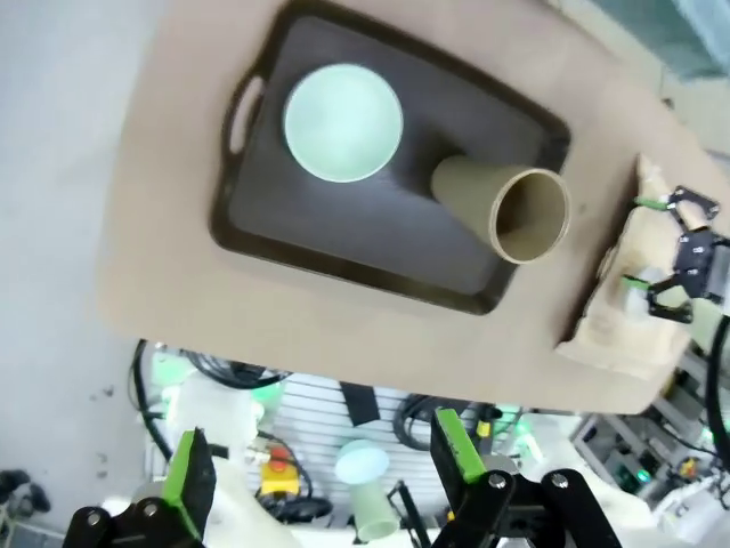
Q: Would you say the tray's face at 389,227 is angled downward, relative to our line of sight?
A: Yes
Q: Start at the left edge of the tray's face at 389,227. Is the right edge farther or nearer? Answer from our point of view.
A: Farther
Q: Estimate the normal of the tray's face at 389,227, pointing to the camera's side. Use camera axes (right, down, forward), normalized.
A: [0.23, 0.39, -0.89]
